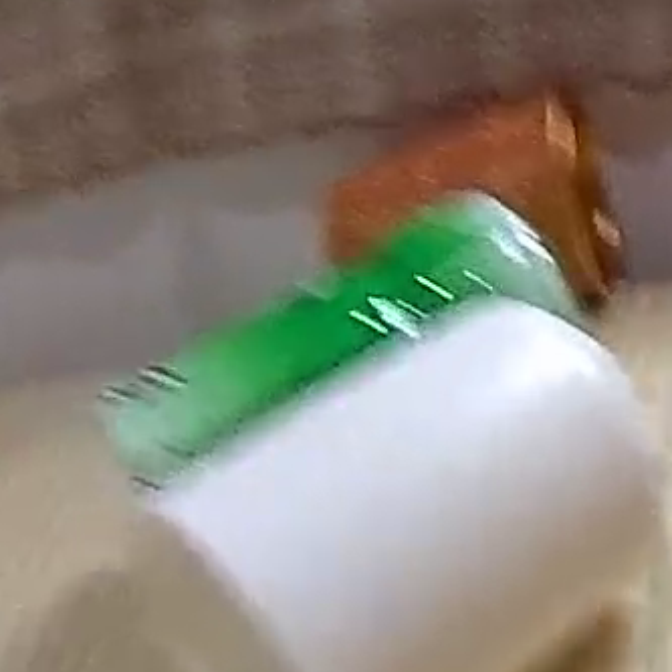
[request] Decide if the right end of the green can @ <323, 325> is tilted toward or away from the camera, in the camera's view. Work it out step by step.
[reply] Ends: right <540, 206>; left <117, 458>
Axis, left to right (right, down, forward): x=0.86, y=-0.46, z=0.23
Result: away from the camera
